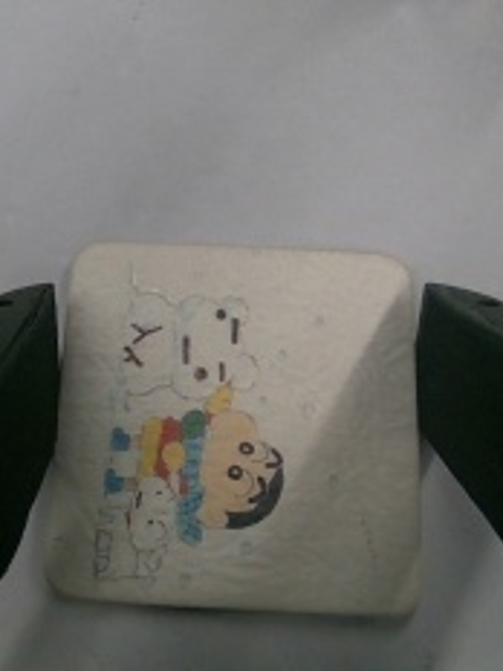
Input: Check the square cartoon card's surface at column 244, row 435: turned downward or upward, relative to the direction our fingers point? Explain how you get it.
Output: Normal (right, down, forward): (0.12, -0.20, -0.97)
Fingers: (-0.09, -0.32, 0.94)
Result: Up
